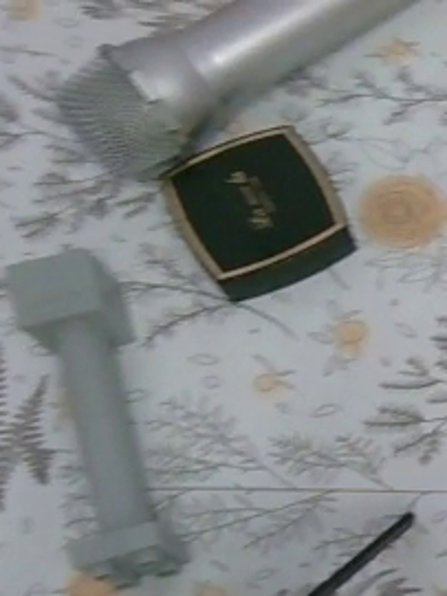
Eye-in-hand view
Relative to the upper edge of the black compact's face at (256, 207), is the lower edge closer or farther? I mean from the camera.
Closer
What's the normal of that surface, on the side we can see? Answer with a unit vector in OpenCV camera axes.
x=-0.31, y=-0.46, z=-0.83
